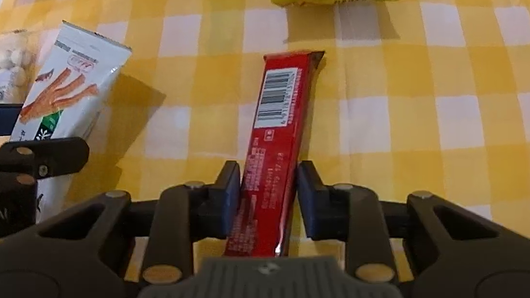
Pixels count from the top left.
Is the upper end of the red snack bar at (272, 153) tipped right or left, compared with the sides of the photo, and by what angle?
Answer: 9° right
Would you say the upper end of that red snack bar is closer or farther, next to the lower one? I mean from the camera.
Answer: Farther
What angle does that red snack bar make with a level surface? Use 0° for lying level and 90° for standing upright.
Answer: 8°
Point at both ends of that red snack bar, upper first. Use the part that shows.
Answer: (289, 46) and (254, 260)
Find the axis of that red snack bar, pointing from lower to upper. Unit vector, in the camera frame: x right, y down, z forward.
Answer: [0.16, -0.92, 0.35]
